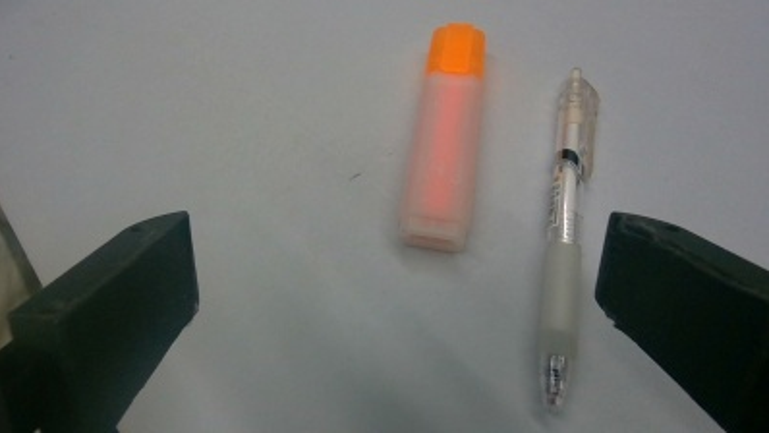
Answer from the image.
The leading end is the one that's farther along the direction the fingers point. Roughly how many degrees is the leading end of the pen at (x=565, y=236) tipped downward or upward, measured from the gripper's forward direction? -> 41 degrees upward.
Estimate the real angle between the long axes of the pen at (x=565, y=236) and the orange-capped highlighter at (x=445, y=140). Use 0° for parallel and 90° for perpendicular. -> 7 degrees.
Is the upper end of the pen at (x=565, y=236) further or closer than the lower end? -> Further.
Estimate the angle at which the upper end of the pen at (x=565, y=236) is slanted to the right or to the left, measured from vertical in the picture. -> 5 degrees to the right.
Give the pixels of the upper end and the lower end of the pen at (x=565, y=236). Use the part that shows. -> (x=579, y=68) and (x=550, y=409)
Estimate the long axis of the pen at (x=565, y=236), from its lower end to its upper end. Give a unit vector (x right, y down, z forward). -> (0.28, -0.83, 0.48)
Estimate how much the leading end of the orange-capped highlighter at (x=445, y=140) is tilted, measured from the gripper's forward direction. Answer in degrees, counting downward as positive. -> -43
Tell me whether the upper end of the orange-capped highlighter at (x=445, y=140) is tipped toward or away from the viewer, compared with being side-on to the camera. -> Away from the viewer.
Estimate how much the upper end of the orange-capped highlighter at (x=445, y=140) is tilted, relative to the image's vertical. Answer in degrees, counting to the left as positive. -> -7
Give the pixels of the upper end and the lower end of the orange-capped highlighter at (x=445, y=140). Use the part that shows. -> (x=460, y=23) and (x=431, y=248)
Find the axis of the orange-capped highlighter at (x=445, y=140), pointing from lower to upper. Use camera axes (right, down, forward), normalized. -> (0.17, -0.87, 0.46)
